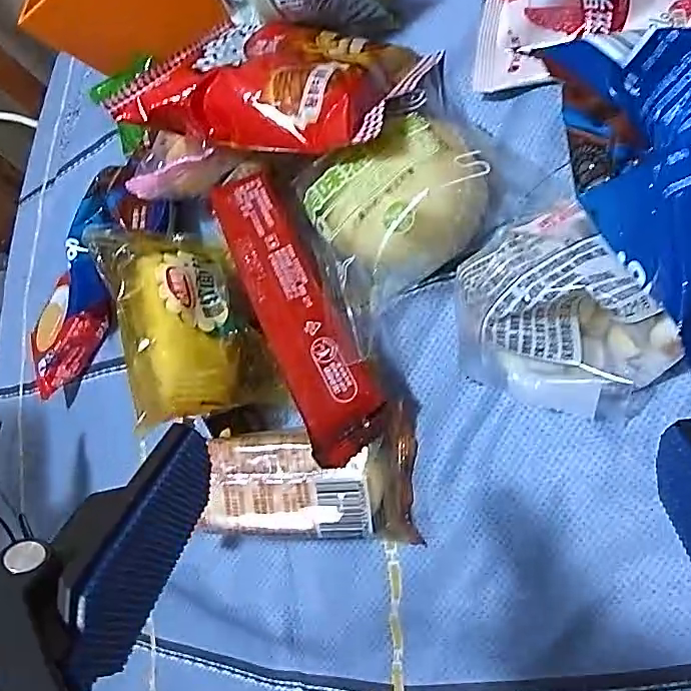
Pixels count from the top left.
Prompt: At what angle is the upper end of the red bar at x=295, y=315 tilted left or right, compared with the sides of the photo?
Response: left by 25°

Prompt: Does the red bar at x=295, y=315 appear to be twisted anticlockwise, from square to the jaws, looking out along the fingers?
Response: yes

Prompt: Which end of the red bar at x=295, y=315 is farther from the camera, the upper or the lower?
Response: the upper end

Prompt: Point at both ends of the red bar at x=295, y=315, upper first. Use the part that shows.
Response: x=234, y=173 and x=362, y=454

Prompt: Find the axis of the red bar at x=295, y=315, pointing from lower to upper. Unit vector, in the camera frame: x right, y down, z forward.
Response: (-0.42, -0.86, 0.30)

